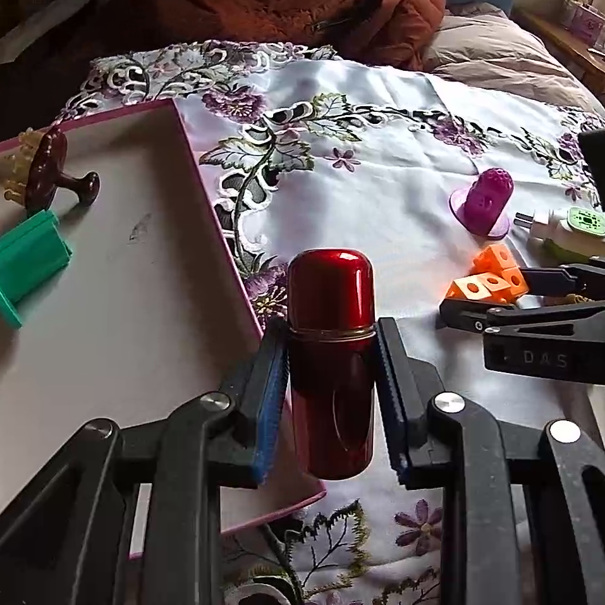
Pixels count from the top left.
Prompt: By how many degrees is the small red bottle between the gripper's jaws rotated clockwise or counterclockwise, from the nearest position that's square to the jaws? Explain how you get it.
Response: Ends: upper x=330, y=248; lower x=334, y=479
Axis, lower to upper (right, down, forward): (-0.02, -1.00, -0.07)
Fingers: (0.06, -0.45, 0.89)
Result: Counterclockwise by 1°.

